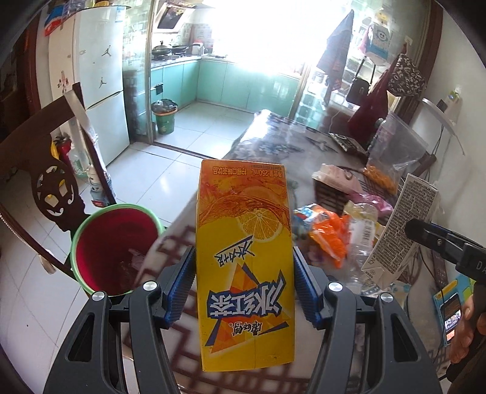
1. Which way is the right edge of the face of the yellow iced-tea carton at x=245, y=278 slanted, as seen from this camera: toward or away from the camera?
away
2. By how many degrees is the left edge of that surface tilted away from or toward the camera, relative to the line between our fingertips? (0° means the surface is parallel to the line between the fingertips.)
toward by 8 degrees
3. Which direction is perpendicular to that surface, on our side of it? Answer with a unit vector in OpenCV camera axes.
(0.14, -0.37, -0.92)
